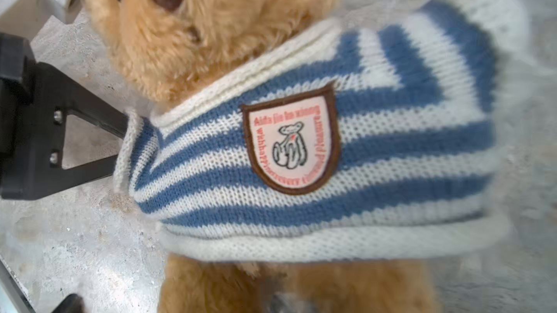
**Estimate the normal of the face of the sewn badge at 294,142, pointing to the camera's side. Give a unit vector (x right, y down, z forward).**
x=-0.09, y=0.00, z=-1.00

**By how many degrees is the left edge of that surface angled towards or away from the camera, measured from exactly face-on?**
away from the camera by 2 degrees

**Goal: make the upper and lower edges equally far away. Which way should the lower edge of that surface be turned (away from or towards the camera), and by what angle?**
turn it away from the camera by 3 degrees

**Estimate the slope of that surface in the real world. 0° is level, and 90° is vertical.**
22 degrees

